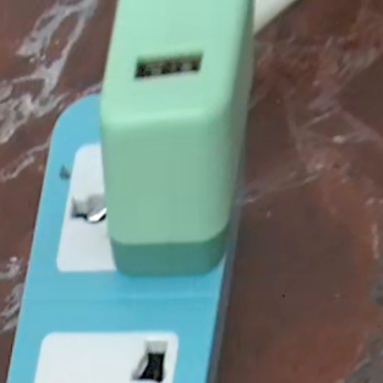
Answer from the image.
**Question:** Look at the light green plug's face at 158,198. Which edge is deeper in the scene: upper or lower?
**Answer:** lower

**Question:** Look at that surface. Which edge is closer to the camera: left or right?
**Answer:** right

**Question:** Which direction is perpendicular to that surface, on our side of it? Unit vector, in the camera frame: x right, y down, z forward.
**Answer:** (-0.13, 0.76, -0.64)

